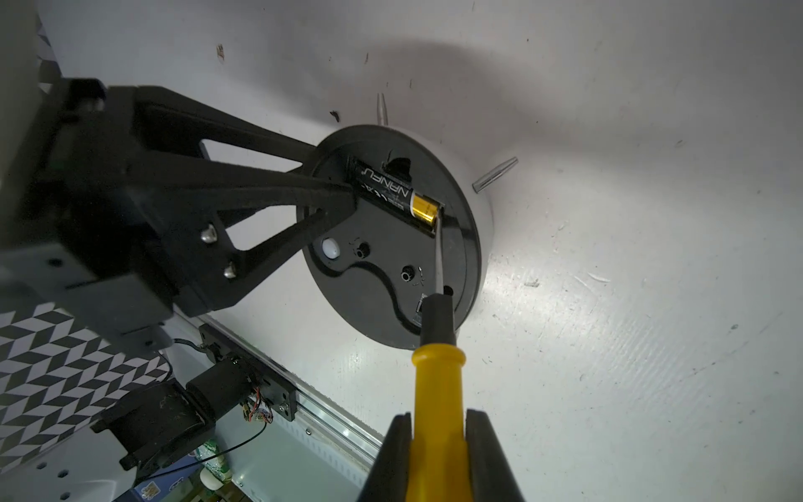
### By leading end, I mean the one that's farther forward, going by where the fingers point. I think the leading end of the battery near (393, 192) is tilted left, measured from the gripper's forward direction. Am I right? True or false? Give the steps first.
Ends: left (346, 165); right (438, 217)
Axis, right to left (right, down, forward): [-0.82, -0.48, 0.32]
Fingers: [0.04, -0.43, 0.90]
Result: True

